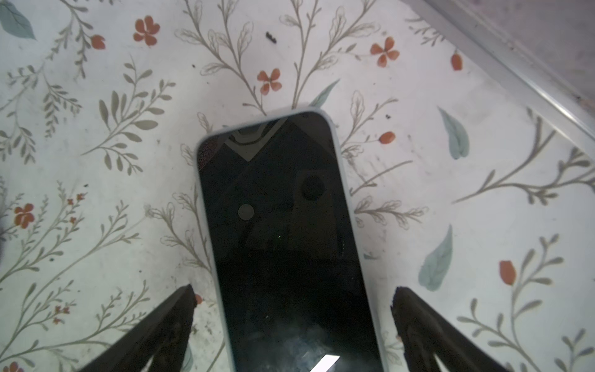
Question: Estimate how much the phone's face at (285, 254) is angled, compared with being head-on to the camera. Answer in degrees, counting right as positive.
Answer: -6

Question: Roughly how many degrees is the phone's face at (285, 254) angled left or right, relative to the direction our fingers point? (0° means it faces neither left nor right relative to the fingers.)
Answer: left by 4 degrees

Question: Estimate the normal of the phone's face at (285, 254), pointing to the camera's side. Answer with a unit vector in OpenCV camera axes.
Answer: [-0.05, -0.01, -1.00]

